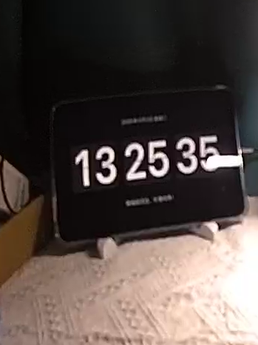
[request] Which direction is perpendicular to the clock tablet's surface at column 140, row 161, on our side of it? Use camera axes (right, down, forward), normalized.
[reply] x=-0.01, y=-0.23, z=-0.97
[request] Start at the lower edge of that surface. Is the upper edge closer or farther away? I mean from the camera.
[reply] Farther away.
